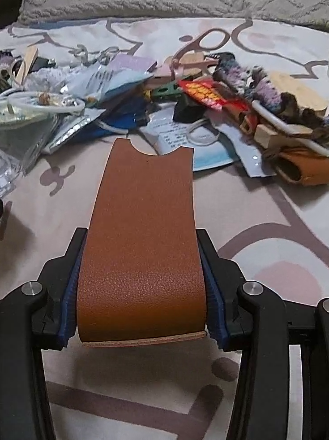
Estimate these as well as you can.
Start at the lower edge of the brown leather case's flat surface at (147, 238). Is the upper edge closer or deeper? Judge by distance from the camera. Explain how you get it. Normal (right, down, forward): (0.04, -0.65, -0.76)
Result: deeper
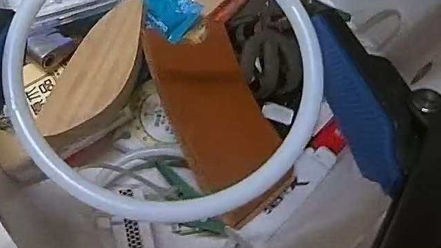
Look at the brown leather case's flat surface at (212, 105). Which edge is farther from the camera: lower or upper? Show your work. Normal (right, down, forward): (0.40, -0.18, -0.90)
Result: upper
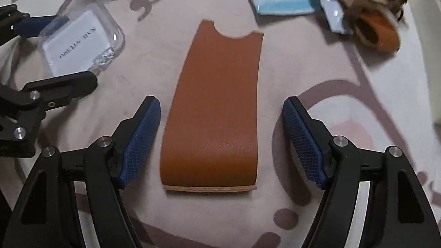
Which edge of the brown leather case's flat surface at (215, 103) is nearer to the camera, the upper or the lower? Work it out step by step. Normal (right, down, forward): (0.00, -0.39, -0.92)
Result: lower
